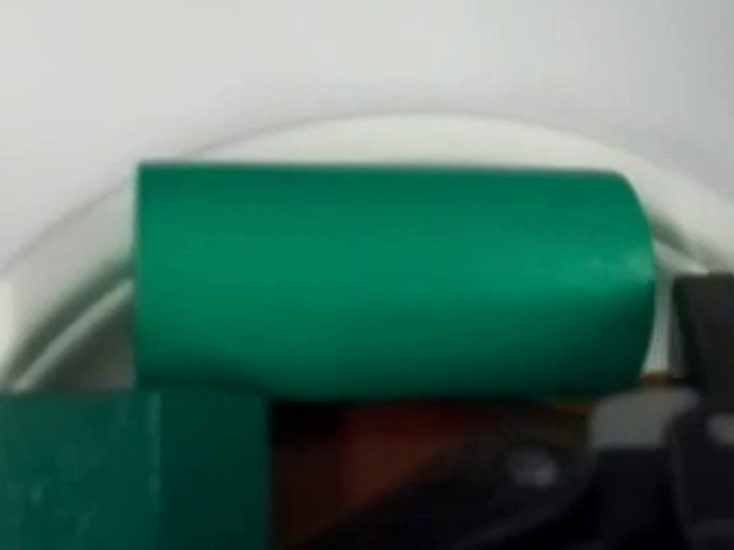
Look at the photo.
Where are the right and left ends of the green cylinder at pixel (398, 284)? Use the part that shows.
(655, 278) and (134, 291)

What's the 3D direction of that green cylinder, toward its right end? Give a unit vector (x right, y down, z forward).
[1.00, -0.02, 0.09]

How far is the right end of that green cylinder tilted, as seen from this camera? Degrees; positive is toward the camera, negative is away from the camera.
-6

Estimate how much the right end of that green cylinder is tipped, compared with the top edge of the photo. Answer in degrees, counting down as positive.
-1

